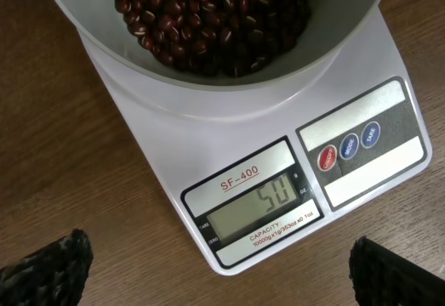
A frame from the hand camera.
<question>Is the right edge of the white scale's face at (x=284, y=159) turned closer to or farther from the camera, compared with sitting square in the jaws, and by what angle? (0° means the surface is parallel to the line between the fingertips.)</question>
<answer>7 degrees farther</answer>
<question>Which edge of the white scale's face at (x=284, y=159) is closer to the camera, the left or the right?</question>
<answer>left</answer>
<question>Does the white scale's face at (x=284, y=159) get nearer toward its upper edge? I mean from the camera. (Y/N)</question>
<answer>Y</answer>
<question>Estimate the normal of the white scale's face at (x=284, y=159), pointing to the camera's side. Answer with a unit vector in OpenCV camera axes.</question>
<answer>(0.10, 0.16, -0.98)</answer>
